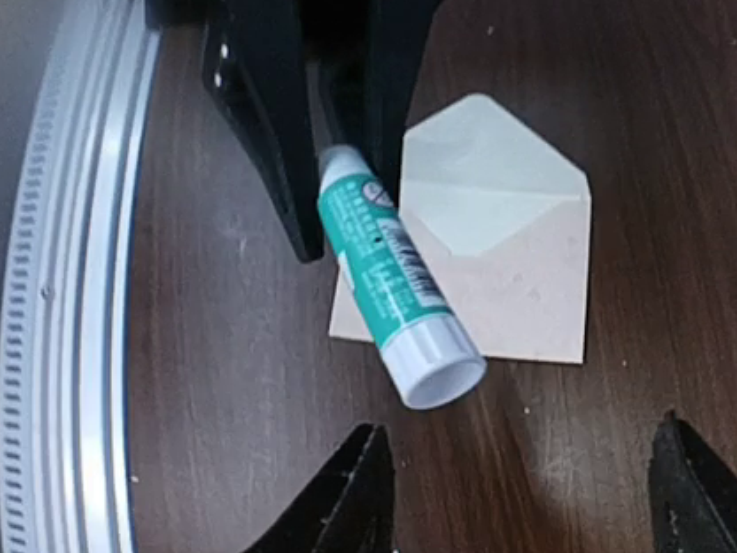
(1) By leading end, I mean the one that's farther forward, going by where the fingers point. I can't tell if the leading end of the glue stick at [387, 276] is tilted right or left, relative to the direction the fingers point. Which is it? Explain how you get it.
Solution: Ends: upper [332, 147]; lower [448, 402]
Axis, lower to upper (right, down, forward): [-0.31, -0.75, 0.58]
Fingers: [0.21, -0.60, 0.77]
Result: Left.
